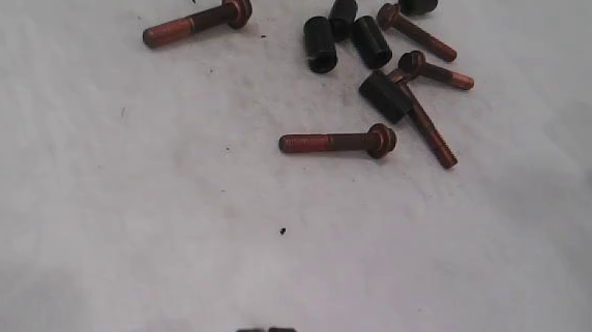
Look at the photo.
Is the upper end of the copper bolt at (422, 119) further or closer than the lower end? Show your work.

Ends: upper (394, 69); lower (450, 168)
Axis, lower to upper (right, down, forward): [-0.45, -0.87, 0.23]
Result: Further.

